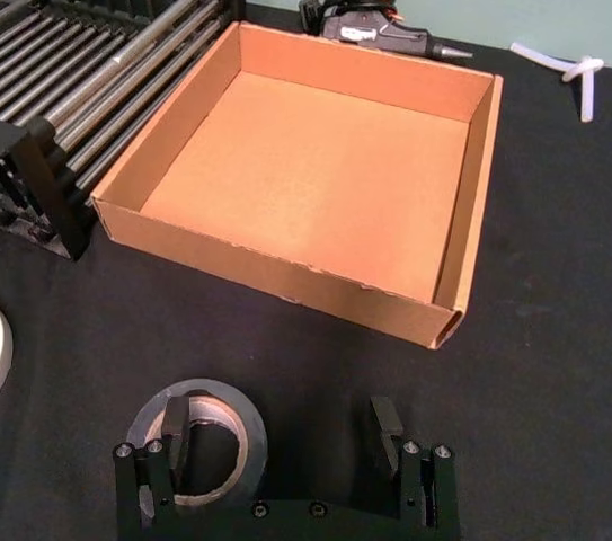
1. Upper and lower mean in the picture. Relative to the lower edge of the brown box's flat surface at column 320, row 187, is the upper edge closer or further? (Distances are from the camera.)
Further.
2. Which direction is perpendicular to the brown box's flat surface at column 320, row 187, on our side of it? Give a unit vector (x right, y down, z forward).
[0.07, -0.56, -0.82]
